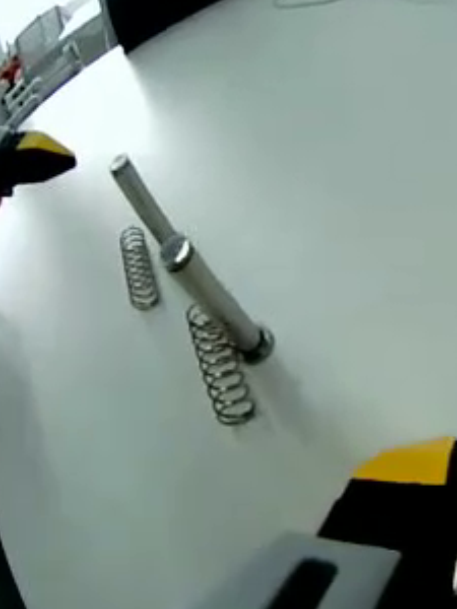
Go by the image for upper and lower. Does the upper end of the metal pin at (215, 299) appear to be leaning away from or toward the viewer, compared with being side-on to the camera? Toward the viewer.
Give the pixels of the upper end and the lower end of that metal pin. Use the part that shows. (167, 240) and (267, 355)
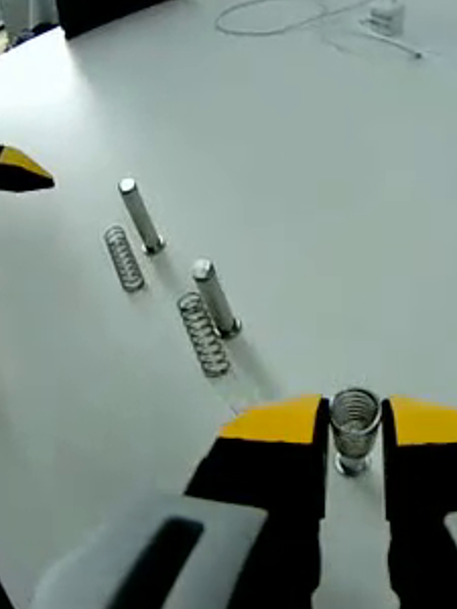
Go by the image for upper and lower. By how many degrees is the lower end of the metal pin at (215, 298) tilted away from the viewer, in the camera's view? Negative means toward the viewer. 54
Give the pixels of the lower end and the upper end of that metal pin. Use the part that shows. (233, 336) and (197, 260)
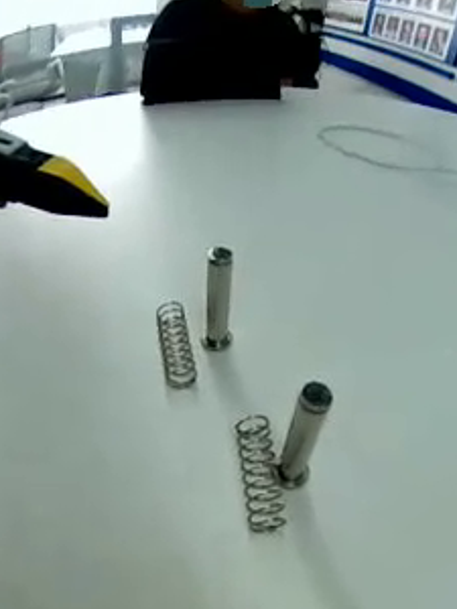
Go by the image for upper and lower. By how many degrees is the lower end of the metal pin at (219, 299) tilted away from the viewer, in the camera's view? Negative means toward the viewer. 41
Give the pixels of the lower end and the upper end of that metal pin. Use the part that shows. (218, 350) and (220, 248)
